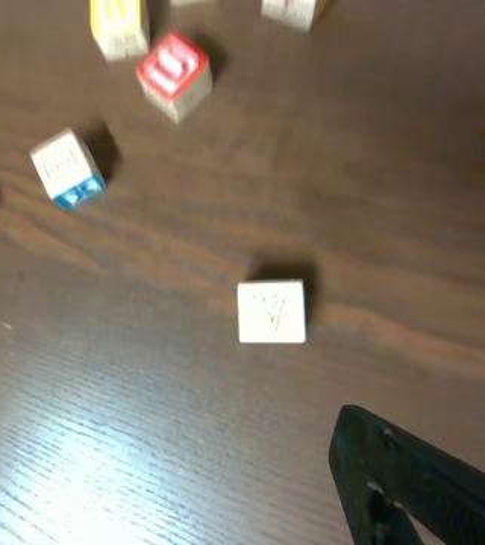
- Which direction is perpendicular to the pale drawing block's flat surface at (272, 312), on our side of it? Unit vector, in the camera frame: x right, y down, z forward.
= (-0.07, 0.00, -1.00)
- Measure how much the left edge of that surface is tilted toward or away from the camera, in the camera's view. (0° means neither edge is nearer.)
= away by 1 degree
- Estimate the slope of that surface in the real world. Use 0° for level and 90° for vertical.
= 6 degrees
